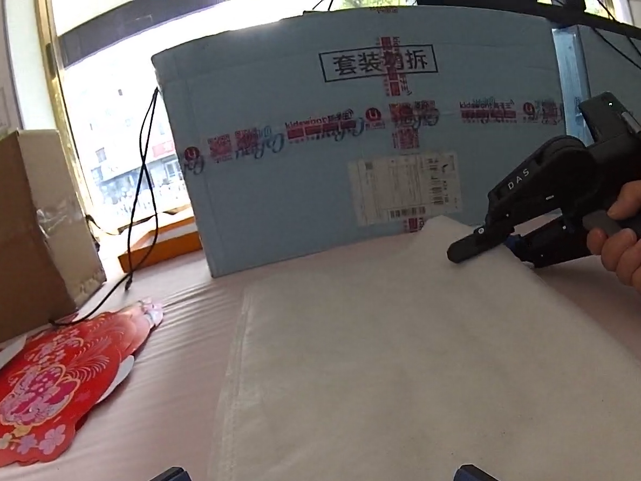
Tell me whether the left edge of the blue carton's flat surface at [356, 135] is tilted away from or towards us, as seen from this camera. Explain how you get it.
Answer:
Normal (right, down, forward): (0.10, 0.21, -0.97)
Result: Towards.
